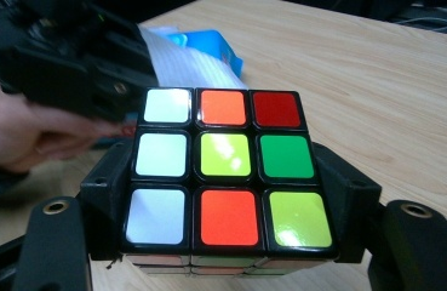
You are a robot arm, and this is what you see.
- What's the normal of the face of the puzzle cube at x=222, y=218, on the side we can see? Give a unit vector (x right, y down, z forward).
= (0.05, -0.55, -0.83)
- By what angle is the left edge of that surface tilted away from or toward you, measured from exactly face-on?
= Toward me by 3°
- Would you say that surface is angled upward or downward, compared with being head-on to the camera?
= Upward
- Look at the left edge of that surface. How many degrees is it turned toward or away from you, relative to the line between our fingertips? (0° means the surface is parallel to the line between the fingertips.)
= Away from me by 4°
